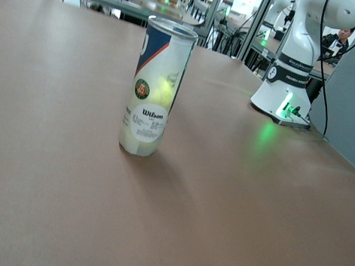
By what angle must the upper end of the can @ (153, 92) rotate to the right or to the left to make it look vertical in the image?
Turn it 16 degrees left
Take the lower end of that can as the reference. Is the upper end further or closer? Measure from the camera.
Closer
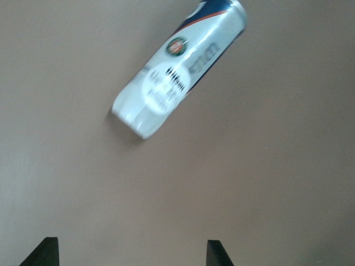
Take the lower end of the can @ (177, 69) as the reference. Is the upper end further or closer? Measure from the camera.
Further
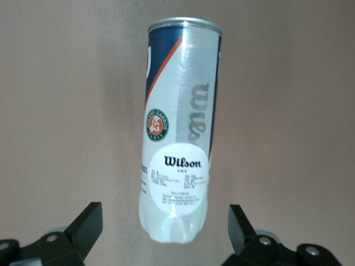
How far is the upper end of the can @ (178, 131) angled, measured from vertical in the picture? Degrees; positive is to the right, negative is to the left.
5
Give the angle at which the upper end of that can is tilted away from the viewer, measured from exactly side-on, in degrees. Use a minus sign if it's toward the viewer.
-5
